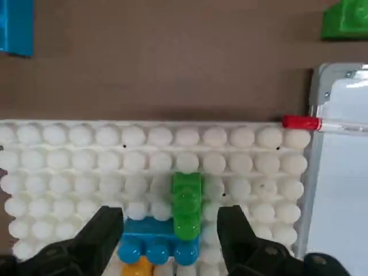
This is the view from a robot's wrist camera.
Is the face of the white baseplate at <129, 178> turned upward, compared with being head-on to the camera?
No

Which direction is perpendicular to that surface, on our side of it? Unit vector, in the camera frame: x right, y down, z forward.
x=-0.05, y=0.21, z=-0.98

